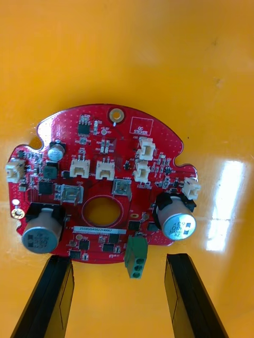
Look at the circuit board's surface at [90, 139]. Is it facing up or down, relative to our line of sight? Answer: Down.
